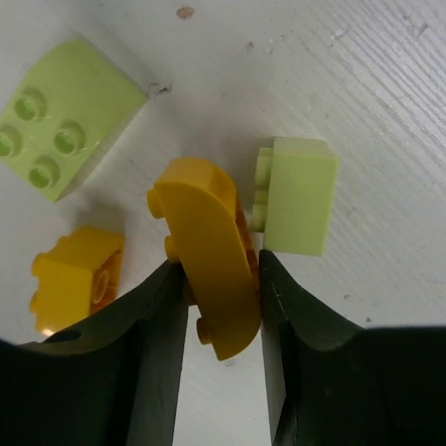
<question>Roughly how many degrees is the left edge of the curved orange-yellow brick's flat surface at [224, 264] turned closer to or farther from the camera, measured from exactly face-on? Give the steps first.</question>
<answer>Normal (right, down, forward): (0.07, 0.48, -0.88)
Result: closer by 5°</answer>
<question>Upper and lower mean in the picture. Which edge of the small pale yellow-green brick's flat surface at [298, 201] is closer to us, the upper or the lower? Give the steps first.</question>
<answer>Normal (right, down, forward): (-0.11, 0.34, -0.93)
Result: upper</answer>
